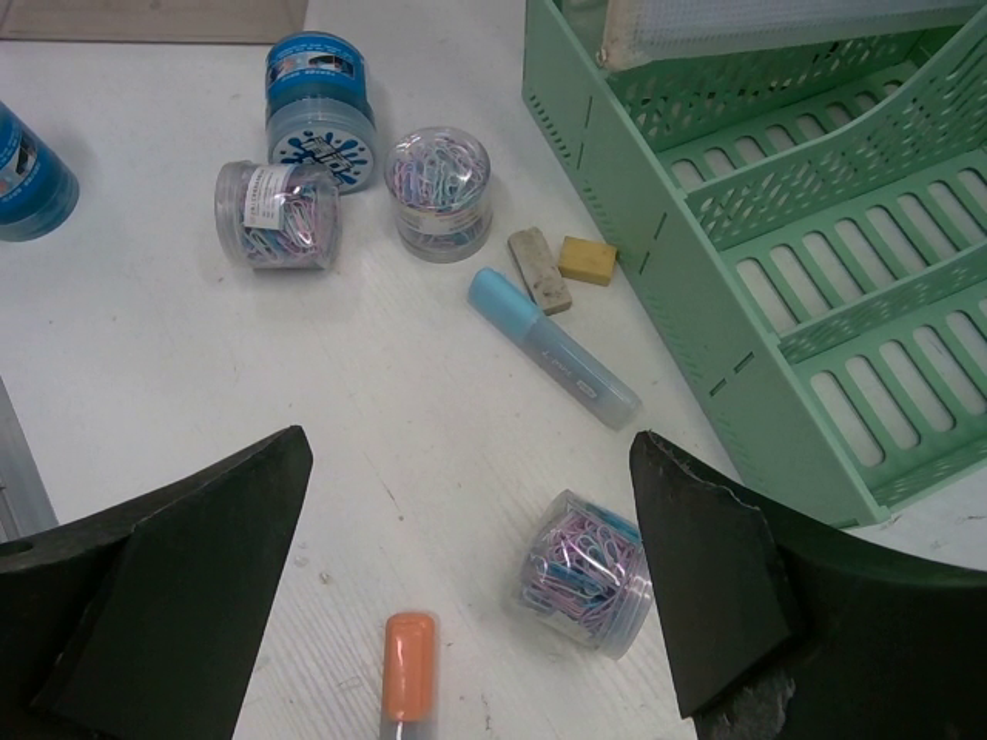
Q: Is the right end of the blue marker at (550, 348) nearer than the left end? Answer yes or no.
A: yes
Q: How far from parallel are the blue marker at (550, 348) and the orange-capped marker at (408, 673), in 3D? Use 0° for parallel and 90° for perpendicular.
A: 46°
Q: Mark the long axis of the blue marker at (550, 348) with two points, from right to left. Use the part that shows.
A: (629, 418) and (473, 278)
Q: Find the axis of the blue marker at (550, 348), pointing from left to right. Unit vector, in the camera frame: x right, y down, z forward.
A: (0.71, 0.67, -0.22)
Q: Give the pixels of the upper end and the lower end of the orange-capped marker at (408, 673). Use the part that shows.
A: (411, 612) and (406, 739)
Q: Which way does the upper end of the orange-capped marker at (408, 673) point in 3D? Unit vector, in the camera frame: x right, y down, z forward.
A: (0.00, -0.93, 0.36)
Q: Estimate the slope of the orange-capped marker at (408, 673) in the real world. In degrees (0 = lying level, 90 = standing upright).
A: 1°
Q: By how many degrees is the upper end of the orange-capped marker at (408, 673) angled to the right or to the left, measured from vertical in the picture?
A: 3° right
